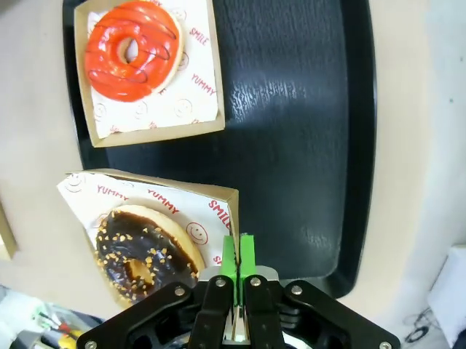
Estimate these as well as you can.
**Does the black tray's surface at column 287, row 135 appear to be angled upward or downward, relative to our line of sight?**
Downward

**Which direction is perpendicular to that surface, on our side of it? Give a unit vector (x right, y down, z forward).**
x=-0.10, y=0.34, z=-0.93

